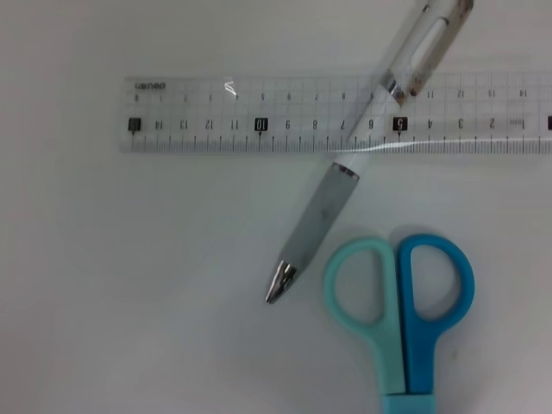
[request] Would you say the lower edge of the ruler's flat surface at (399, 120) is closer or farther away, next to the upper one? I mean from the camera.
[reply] Closer
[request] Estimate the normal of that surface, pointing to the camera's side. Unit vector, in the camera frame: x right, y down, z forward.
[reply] [-0.22, -0.19, -0.96]
